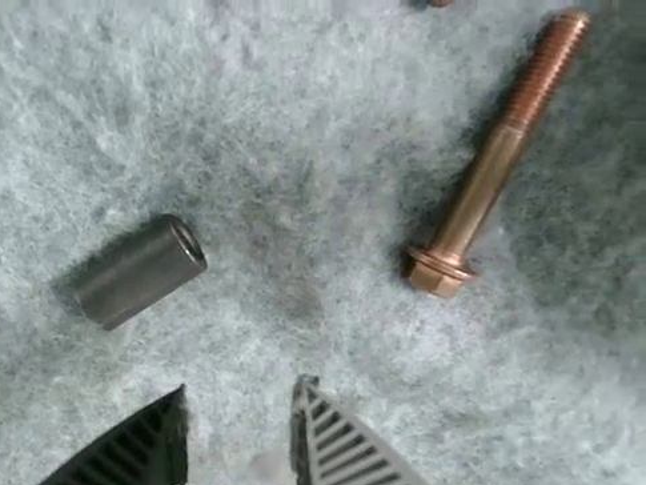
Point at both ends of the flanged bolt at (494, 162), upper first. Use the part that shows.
(576, 9) and (424, 291)
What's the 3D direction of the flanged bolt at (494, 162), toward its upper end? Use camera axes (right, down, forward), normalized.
(0.38, -0.89, -0.25)
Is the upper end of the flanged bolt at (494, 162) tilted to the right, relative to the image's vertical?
Yes
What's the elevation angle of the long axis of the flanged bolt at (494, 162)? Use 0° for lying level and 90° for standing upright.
2°
